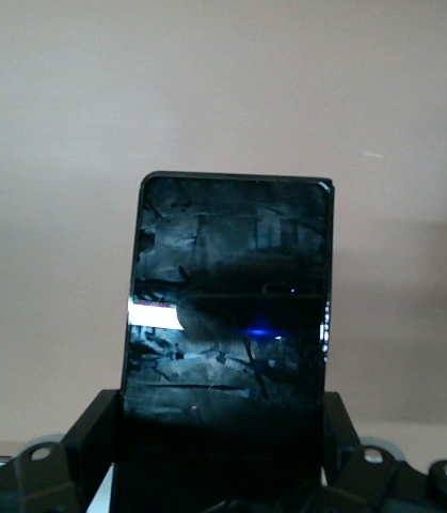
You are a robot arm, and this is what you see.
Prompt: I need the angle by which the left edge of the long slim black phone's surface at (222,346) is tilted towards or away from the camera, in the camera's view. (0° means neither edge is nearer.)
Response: 6 degrees away from the camera

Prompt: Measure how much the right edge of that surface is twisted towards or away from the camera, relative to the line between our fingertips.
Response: 2 degrees towards the camera

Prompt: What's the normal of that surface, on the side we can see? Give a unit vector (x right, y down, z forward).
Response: [-0.10, -0.10, -0.99]

